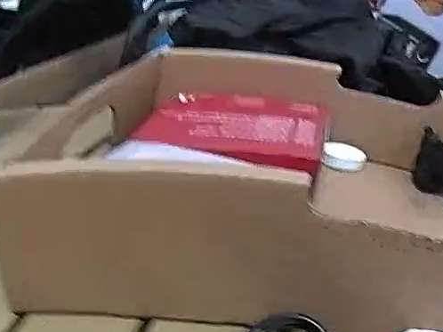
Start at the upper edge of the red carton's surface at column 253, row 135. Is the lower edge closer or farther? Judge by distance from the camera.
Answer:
closer
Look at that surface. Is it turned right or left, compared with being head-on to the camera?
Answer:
right
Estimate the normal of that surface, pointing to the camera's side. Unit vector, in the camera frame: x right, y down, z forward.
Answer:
(0.09, -0.90, -0.43)
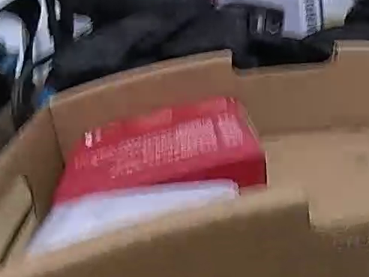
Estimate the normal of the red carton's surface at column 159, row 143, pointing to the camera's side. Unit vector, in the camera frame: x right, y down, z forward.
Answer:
(-0.17, -0.91, -0.38)
